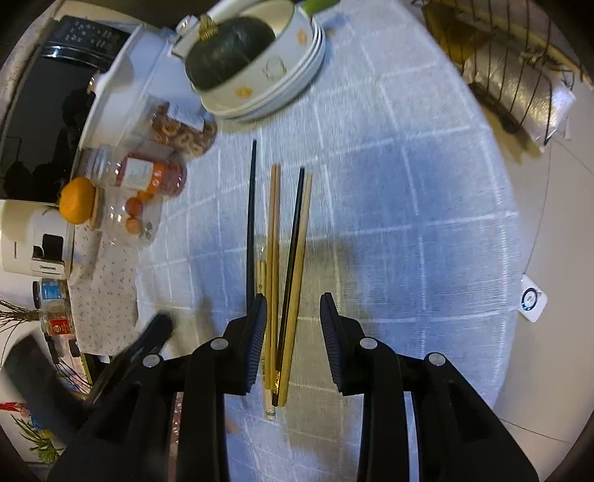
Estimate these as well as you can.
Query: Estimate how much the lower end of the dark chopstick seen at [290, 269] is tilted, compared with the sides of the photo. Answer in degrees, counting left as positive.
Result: 7
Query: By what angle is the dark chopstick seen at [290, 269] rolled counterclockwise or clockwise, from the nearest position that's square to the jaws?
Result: Clockwise by 7 degrees.
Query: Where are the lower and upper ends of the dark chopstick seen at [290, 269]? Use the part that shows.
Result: [277, 371] and [303, 167]
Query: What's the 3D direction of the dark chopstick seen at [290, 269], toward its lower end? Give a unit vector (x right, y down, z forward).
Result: x=-0.13, y=0.99, z=0.00
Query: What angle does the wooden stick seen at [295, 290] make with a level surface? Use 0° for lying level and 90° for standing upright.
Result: 1 degree.
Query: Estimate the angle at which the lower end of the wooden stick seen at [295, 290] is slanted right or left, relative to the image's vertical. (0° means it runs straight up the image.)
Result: Left by 7 degrees.
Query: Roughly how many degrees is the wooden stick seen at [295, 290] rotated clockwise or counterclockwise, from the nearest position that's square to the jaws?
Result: Clockwise by 7 degrees.
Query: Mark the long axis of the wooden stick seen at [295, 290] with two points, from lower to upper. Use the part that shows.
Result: [281, 406] and [309, 172]
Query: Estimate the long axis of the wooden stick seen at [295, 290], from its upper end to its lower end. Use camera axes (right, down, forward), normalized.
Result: x=-0.11, y=0.99, z=-0.01
